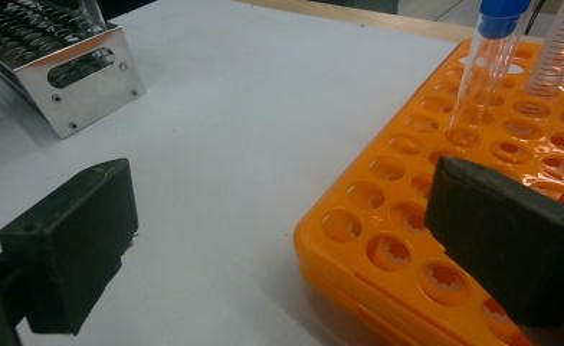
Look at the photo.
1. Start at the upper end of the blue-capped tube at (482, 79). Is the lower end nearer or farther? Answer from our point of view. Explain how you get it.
Ends: lower (460, 146); upper (508, 0)
Axis, upper to lower (right, down, forward): (0.24, 0.55, 0.80)
Result: farther
